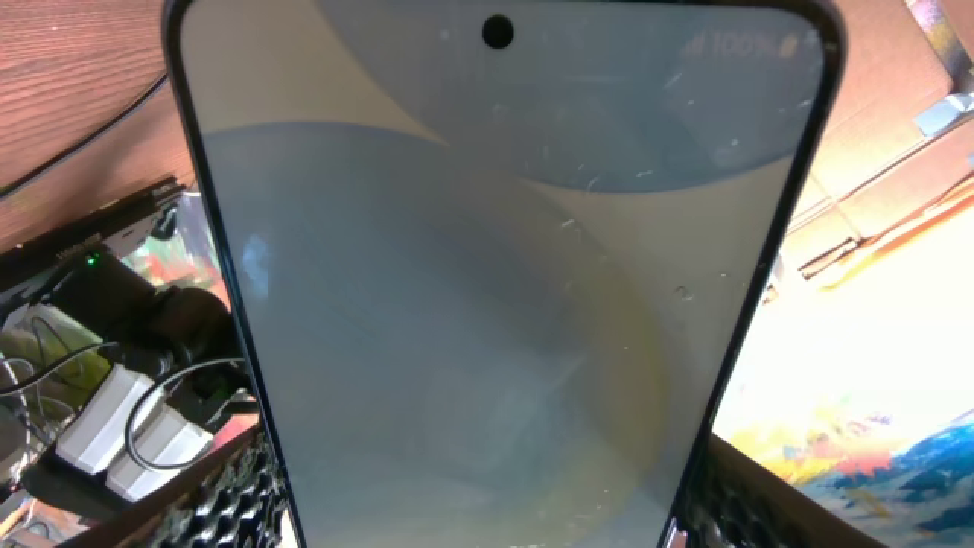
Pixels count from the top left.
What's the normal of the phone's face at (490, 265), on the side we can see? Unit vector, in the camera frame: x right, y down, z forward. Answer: (-0.06, 0.49, -0.87)
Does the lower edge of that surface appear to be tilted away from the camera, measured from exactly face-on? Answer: yes
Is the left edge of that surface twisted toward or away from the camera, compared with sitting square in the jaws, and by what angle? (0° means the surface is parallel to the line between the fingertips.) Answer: 3 degrees away
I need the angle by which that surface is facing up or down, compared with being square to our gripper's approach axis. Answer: 4 degrees down
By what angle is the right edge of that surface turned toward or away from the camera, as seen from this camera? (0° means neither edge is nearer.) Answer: 4 degrees toward
